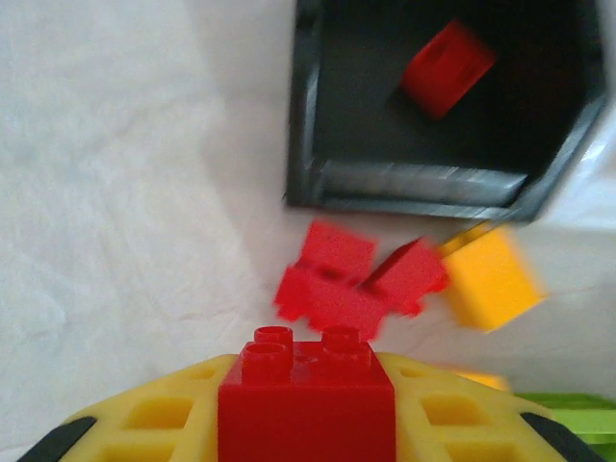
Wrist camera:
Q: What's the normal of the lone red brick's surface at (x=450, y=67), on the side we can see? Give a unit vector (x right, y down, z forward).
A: [-0.01, -0.11, -0.99]
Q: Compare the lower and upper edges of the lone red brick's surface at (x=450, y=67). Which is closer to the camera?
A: lower
